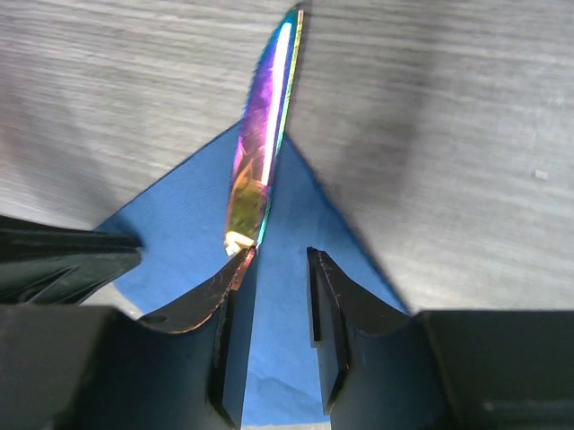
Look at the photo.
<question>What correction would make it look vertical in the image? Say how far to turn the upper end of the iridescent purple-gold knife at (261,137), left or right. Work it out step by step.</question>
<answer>Ends: upper (290,1); lower (236,257)
Result: Turn it left by 12 deg</answer>
